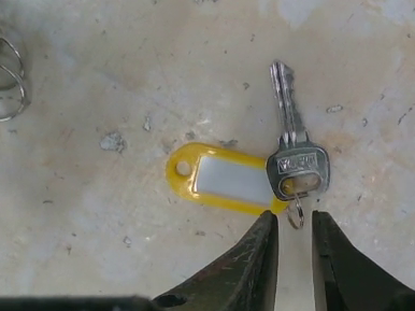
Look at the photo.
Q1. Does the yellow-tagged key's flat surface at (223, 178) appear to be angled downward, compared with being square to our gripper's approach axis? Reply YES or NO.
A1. NO

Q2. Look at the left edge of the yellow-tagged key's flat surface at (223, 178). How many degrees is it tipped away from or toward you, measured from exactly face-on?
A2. 5° away.

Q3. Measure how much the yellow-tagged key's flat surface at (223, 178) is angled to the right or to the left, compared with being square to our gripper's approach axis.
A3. 7° right.

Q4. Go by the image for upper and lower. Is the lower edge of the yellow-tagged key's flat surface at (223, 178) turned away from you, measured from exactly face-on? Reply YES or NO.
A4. YES

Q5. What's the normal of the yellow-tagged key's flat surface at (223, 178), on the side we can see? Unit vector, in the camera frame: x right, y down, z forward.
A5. [-0.12, 0.14, -0.98]

